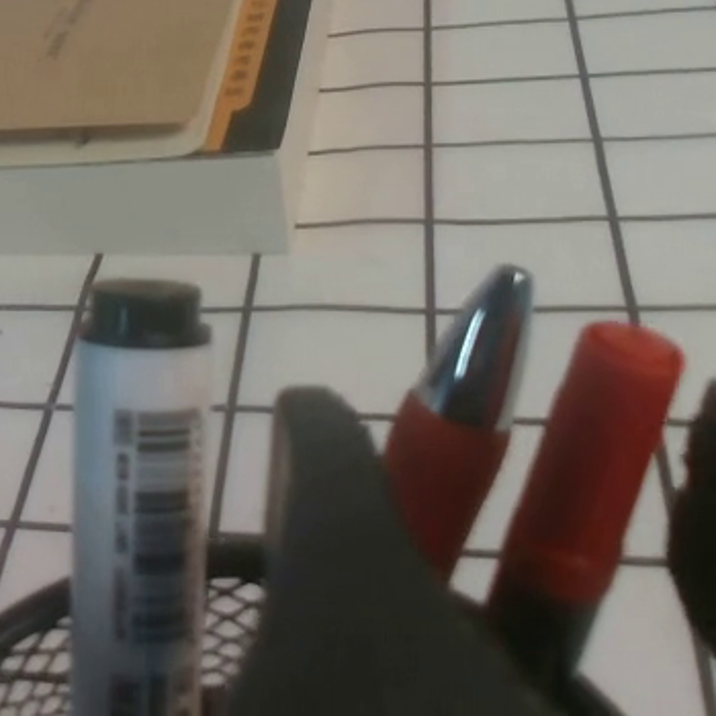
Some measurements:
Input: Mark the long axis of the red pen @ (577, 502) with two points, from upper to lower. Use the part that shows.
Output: (640, 327) and (513, 678)
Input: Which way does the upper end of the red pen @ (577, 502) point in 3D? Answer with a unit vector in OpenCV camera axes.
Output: x=0.24, y=-0.88, z=-0.41
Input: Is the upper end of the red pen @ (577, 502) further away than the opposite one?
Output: No
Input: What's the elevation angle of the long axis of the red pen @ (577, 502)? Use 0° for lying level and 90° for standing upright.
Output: 66 degrees
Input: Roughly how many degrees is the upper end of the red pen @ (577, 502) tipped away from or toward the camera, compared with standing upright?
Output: Away by 20 degrees
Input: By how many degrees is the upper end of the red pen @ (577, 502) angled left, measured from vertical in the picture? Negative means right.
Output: -20
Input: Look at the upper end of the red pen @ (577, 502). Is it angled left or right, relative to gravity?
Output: Right
